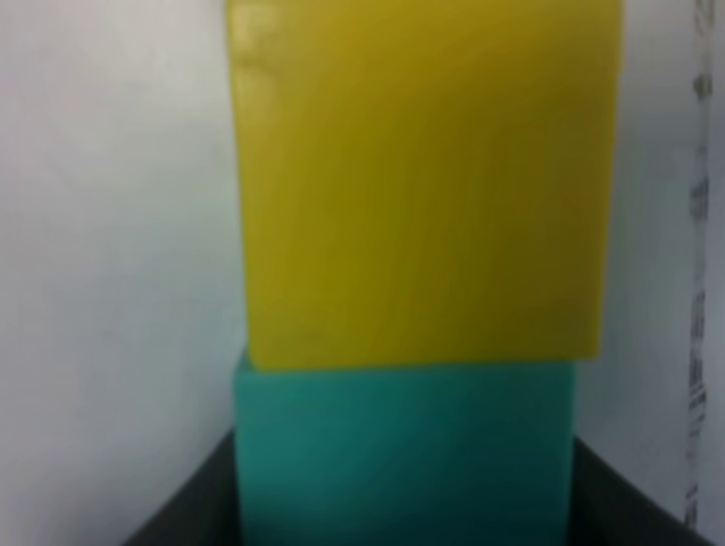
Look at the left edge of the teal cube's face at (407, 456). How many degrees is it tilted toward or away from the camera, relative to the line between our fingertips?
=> 0°
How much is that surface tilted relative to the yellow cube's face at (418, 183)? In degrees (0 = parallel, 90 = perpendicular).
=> 1°
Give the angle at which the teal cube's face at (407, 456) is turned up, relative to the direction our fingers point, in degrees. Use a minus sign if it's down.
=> 8
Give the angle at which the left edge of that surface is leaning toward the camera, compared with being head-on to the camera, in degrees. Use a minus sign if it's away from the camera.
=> 4
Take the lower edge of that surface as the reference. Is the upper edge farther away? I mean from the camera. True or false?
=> false
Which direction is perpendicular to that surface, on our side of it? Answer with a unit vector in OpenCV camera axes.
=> (0.01, 0.25, -0.97)
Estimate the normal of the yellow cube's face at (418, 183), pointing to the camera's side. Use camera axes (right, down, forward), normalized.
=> (0.01, 0.25, -0.97)
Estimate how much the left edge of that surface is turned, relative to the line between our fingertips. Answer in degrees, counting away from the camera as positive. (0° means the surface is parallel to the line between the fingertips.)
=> 0
